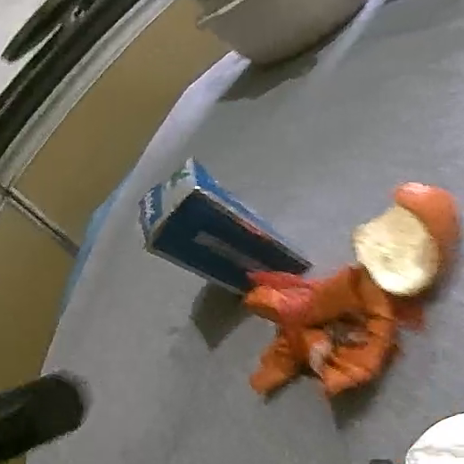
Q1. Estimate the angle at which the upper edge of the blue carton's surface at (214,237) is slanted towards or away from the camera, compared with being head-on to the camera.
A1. 34 degrees towards the camera

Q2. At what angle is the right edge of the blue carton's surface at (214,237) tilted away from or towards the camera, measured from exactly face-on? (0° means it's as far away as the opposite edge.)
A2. 5 degrees away from the camera

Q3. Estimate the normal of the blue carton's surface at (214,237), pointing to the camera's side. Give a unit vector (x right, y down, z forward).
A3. (0.09, 0.55, -0.83)

